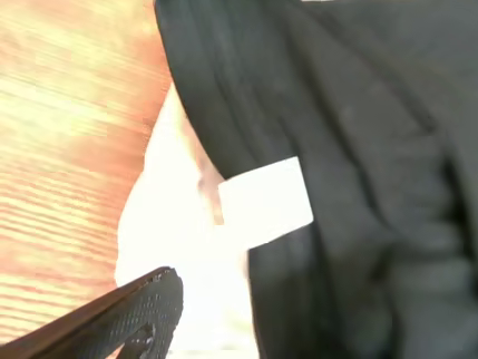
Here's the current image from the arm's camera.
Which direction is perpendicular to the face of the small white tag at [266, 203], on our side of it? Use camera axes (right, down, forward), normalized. (0.05, -0.11, -0.99)
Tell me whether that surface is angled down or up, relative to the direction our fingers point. Up.
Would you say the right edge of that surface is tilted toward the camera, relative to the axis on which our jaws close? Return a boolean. False
